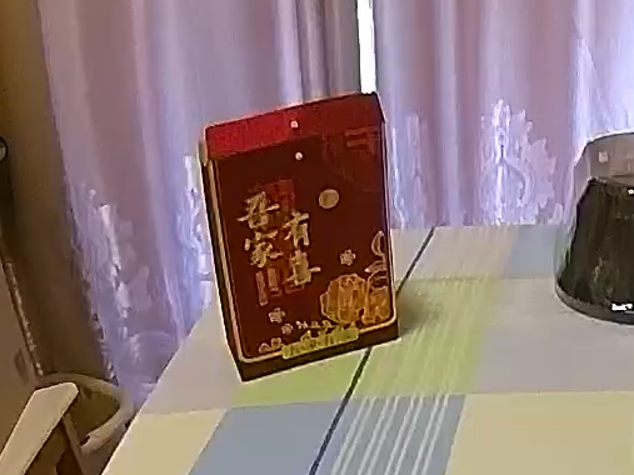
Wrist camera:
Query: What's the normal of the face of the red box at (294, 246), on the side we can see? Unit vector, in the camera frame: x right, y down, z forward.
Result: (0.22, 0.28, -0.93)
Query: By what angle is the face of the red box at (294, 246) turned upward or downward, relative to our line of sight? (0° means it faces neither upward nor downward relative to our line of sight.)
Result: 17 deg down
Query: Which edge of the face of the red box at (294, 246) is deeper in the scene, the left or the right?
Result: Right
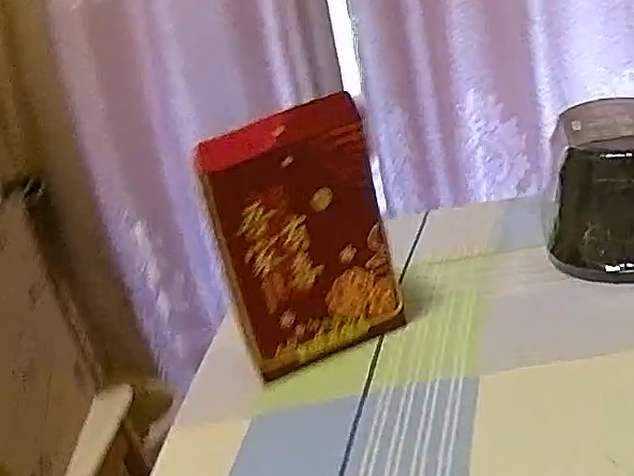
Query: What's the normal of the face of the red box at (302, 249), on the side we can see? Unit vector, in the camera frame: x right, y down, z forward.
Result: (0.23, 0.27, -0.94)
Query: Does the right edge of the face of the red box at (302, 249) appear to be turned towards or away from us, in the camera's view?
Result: Away
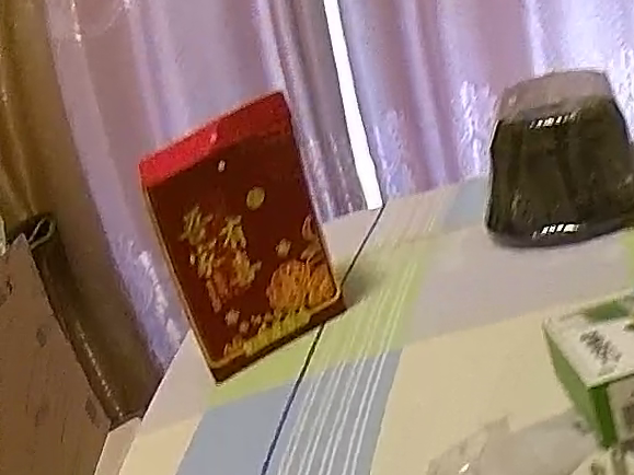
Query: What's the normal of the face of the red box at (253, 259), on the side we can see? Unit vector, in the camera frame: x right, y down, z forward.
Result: (0.22, 0.22, -0.95)
